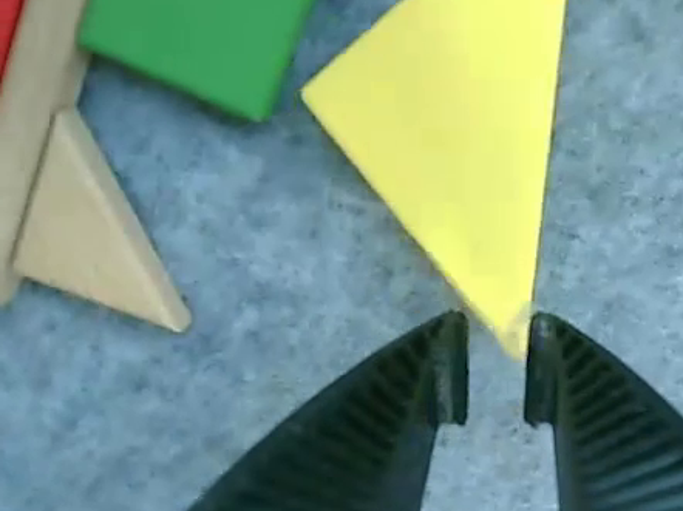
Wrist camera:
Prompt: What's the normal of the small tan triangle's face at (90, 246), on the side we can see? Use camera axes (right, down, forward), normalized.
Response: [-0.16, 0.30, -0.94]

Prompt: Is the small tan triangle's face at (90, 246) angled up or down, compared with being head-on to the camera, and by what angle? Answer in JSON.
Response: {"direction": "down", "degrees": 18}

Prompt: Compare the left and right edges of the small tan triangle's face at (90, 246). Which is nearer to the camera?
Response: Right.

